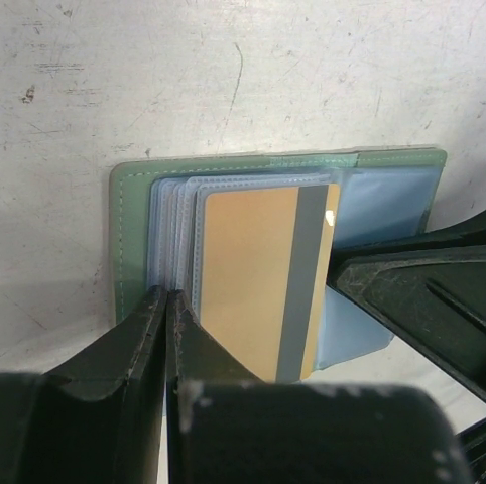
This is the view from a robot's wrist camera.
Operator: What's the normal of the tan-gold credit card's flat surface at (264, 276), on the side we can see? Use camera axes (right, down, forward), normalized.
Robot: x=0.51, y=0.34, z=-0.79
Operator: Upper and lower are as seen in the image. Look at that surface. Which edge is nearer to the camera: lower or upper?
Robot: The upper edge.
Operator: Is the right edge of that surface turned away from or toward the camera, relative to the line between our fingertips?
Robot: Away from the camera.
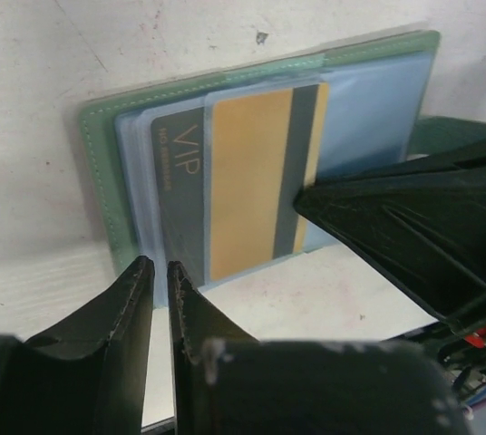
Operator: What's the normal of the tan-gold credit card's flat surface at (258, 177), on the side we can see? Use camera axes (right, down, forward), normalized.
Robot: x=0.48, y=0.49, z=-0.73
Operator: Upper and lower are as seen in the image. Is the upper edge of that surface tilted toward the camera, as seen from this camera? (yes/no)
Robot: Yes.
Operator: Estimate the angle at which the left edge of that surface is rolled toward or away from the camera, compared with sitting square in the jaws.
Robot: 21° toward the camera.
